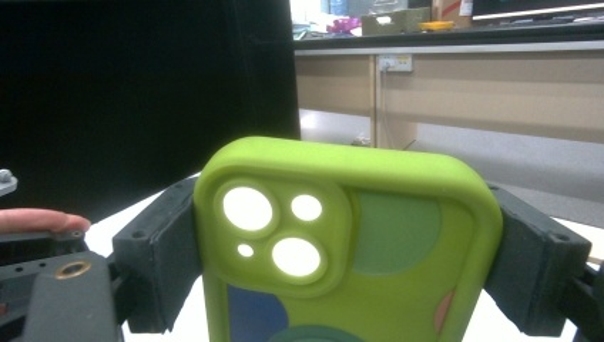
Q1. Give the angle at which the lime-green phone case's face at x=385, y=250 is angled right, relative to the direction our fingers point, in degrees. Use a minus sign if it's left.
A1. -7

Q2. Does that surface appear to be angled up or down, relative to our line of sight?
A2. down

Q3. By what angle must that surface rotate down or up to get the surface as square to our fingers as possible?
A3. 0°

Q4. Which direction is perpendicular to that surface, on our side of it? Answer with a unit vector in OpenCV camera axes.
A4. (-0.11, 0.30, -0.95)

